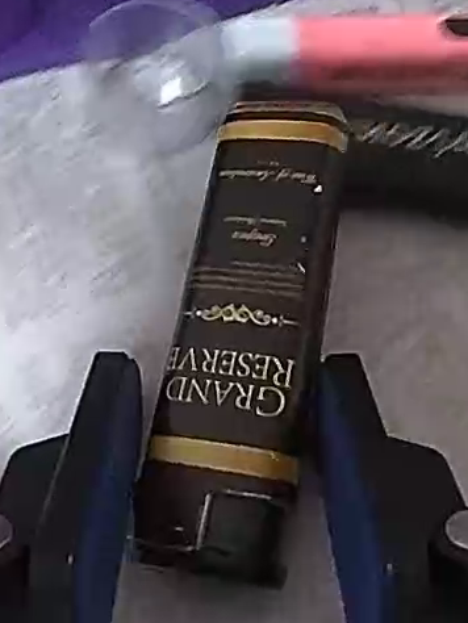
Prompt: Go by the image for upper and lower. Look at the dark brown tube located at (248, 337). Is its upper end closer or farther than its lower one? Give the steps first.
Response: Ends: upper (284, 97); lower (209, 575)
Axis, lower to upper (right, down, forward): [0.15, -0.92, 0.35]
Result: farther

